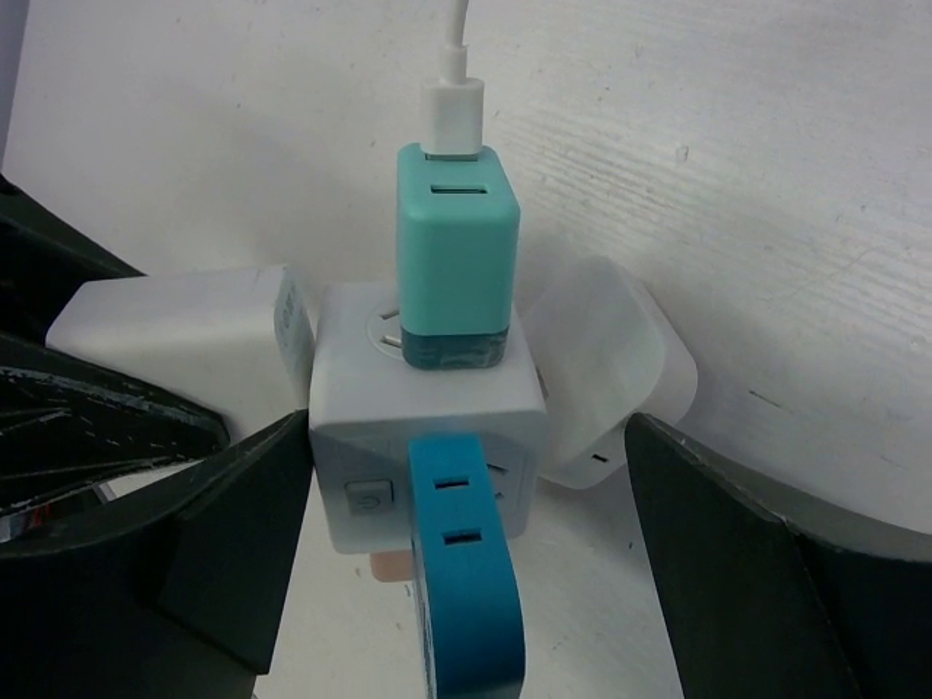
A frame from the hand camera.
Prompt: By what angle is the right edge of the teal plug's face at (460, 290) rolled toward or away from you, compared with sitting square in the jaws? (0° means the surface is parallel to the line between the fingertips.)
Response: away by 4 degrees

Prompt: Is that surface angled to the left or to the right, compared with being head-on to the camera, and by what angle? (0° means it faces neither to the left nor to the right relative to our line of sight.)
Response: right by 3 degrees

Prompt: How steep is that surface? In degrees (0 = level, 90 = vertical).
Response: 54 degrees

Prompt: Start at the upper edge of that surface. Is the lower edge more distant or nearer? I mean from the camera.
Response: more distant

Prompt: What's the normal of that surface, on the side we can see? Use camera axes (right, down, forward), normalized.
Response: x=0.06, y=0.62, z=-0.78

